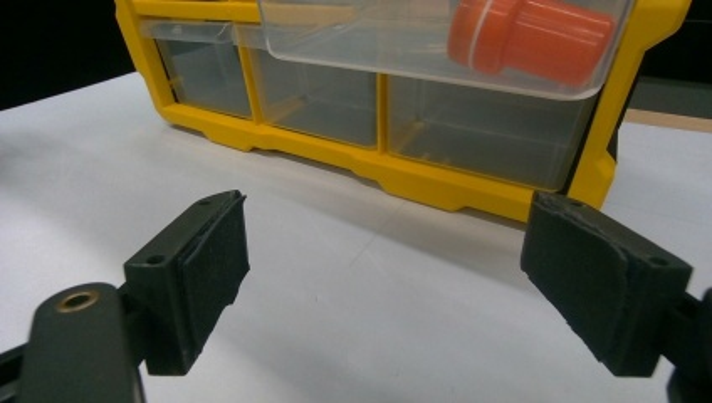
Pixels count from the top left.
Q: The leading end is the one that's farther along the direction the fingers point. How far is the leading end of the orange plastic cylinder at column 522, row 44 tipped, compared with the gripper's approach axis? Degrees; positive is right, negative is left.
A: -65
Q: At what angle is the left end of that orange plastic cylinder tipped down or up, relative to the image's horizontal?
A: 6° up
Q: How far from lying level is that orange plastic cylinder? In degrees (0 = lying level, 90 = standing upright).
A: 3°
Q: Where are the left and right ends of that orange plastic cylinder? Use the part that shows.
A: column 449, row 36 and column 605, row 52
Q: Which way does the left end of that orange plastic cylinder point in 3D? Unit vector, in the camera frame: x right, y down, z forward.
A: [-0.90, -0.26, 0.35]
